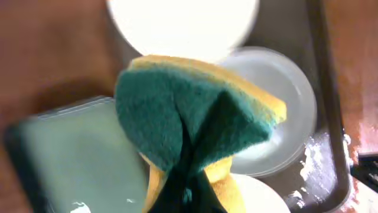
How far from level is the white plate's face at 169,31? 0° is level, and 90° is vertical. 1°
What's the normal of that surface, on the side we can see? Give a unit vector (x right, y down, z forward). x=-0.04, y=0.14, z=-0.99
